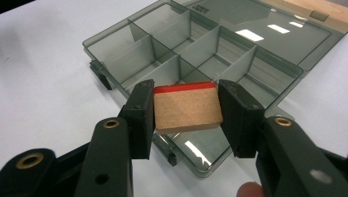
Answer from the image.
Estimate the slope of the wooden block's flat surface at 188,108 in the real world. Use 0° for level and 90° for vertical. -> 14 degrees
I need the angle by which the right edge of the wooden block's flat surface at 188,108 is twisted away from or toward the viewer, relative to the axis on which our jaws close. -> 1 degree toward the viewer
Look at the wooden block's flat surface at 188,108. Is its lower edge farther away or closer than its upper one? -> Closer
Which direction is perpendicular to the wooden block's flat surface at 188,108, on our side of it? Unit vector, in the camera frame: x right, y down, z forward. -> x=0.00, y=-0.34, z=-0.94
